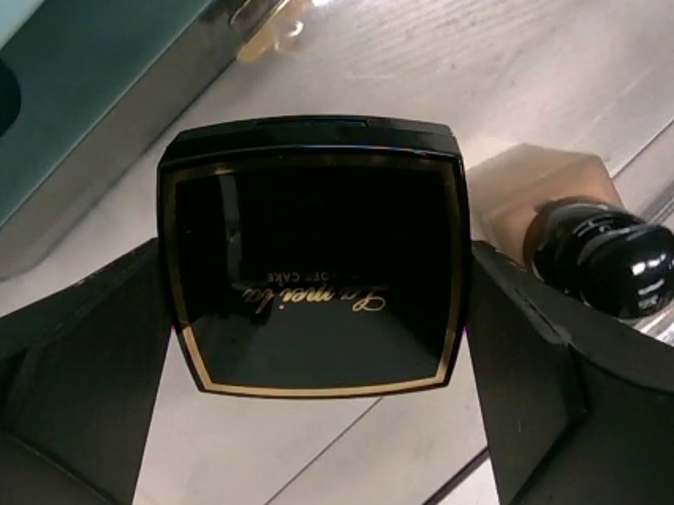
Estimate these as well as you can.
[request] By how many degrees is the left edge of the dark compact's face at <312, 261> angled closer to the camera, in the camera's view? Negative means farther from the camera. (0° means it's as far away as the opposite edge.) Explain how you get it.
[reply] Normal (right, down, forward): [-0.01, 0.41, -0.91]
Result: -3
